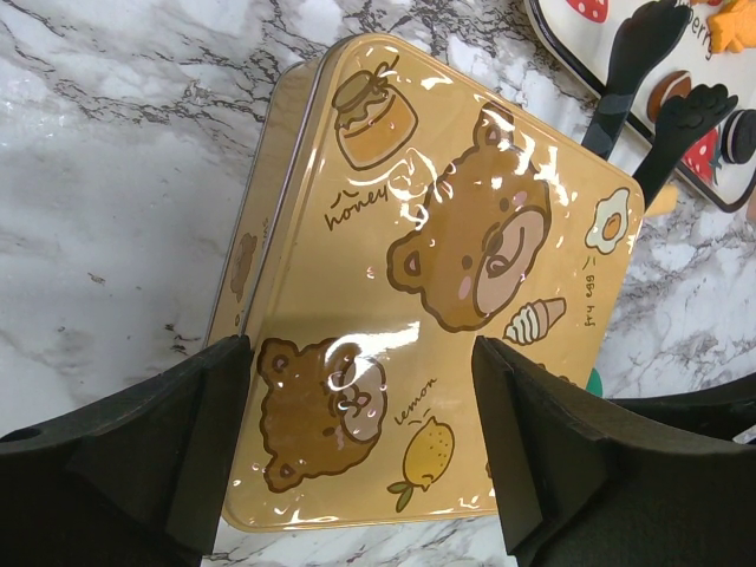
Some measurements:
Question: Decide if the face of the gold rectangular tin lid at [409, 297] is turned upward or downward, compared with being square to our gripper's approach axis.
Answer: Up

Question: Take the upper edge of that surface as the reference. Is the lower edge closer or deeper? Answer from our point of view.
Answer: Deeper

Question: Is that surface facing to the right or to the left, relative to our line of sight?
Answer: Right

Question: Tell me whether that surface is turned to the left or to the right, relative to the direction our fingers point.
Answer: Right

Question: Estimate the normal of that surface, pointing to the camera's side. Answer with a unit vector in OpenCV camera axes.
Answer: [0.49, 0.22, -0.84]

